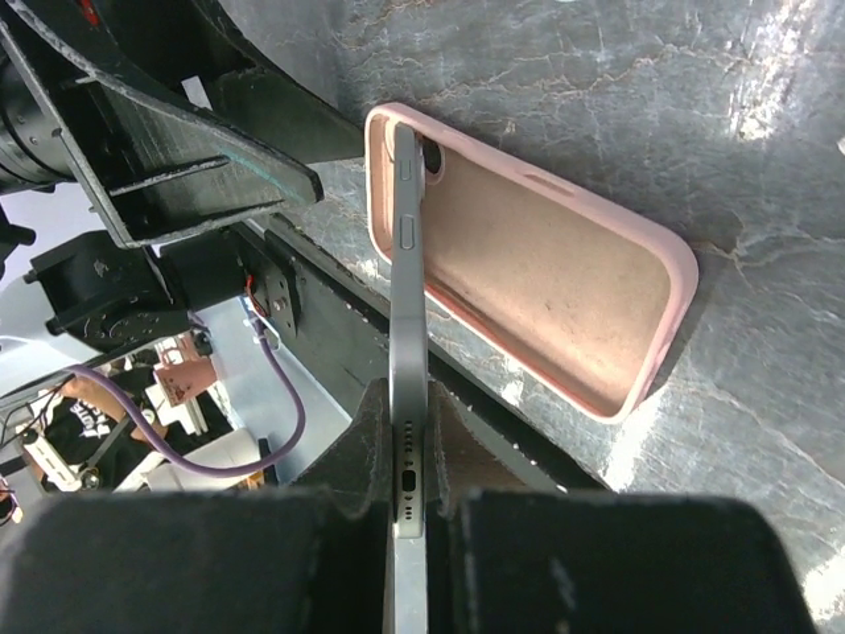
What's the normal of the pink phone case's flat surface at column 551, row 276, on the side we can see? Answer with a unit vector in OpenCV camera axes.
x=-0.76, y=0.39, z=-0.52
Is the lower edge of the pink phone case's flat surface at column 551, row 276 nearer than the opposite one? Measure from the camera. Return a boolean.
false
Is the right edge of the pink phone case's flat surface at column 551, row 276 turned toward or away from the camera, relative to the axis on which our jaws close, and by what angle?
toward the camera by 50 degrees
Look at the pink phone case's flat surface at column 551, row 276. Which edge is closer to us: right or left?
the right edge
